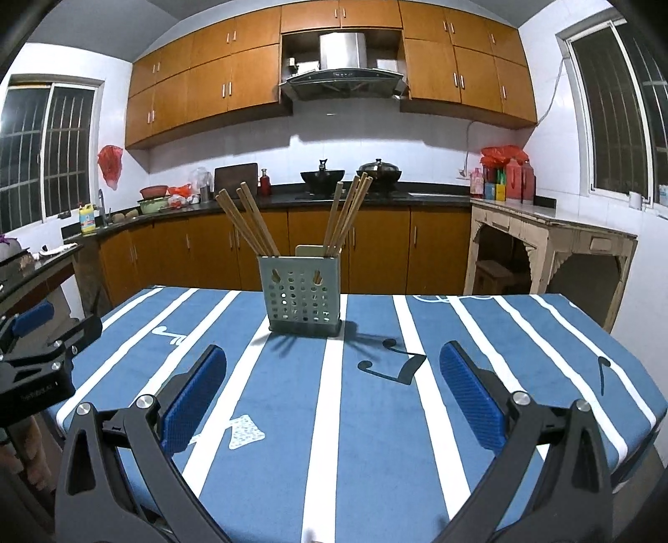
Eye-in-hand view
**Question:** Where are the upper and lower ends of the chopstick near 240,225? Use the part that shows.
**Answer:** 218,192 and 263,257

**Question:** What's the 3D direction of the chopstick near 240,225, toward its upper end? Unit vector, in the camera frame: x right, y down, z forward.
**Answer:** (-0.41, -0.73, -0.54)

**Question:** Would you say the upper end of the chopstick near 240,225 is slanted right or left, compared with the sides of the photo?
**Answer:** left

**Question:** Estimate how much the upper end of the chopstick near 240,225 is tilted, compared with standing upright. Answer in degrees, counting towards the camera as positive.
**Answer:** 6

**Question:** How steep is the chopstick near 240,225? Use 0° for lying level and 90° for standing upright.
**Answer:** 62 deg

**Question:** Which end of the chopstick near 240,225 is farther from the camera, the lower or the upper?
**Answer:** lower

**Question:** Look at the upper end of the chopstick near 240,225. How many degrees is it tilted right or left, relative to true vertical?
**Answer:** left by 28 deg

